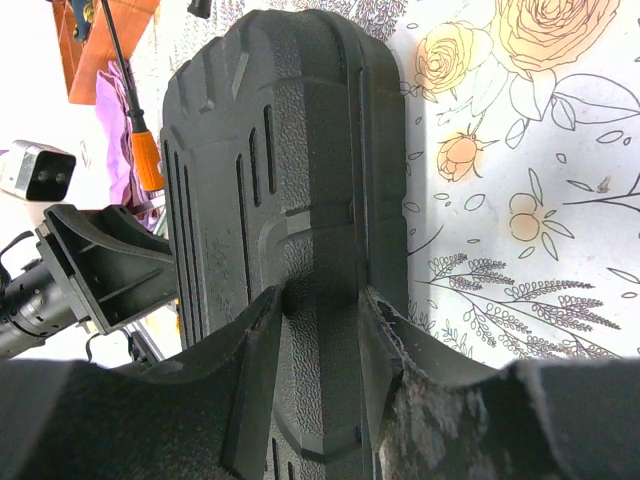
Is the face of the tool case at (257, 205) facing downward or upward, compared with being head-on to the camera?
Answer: Down
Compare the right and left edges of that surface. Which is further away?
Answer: Left
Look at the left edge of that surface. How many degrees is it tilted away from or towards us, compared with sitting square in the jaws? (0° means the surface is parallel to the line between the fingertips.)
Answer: 49 deg away
